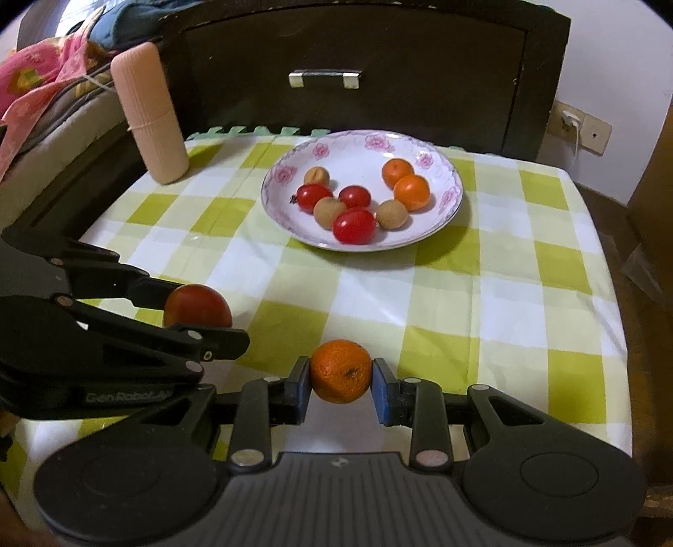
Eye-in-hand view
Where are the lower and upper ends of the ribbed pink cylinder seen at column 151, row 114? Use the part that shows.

column 174, row 182 and column 133, row 47

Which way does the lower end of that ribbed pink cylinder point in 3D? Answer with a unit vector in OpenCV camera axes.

[0.01, 0.63, 0.77]

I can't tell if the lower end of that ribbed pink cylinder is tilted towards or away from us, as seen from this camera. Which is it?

Away from us

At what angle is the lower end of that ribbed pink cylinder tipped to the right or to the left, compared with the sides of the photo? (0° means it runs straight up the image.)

17° to the right

